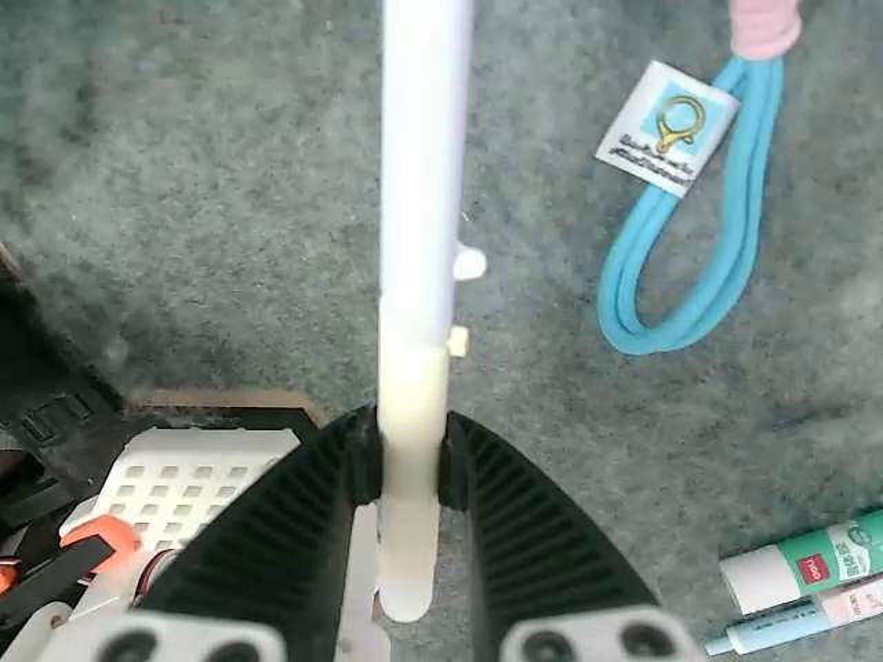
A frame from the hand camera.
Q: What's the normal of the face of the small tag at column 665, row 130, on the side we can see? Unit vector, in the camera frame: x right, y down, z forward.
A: x=-0.05, y=0.42, z=-0.90
